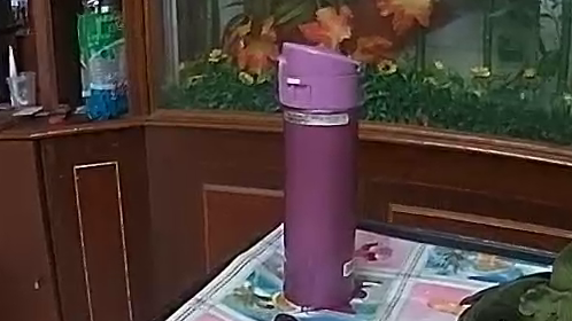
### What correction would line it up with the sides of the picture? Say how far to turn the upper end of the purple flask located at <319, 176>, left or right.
0 degrees.

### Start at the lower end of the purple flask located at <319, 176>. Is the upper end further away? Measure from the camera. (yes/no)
No.

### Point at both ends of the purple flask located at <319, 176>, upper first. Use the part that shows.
<317, 43> and <318, 310>

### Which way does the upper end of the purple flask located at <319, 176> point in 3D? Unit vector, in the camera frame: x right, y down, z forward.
[-0.01, -0.97, -0.25]

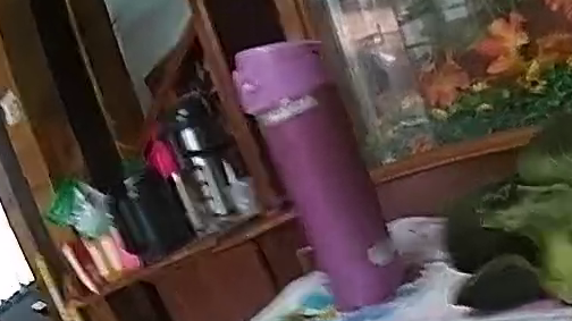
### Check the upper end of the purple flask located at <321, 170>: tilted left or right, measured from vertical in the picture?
Left.

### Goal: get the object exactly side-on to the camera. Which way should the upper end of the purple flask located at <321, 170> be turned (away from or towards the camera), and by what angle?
Turn it 4 degrees away from the camera.

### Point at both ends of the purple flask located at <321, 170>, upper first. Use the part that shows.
<271, 37> and <376, 304>

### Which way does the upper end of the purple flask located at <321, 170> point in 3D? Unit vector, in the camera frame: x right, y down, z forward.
[-0.40, -0.92, -0.04]

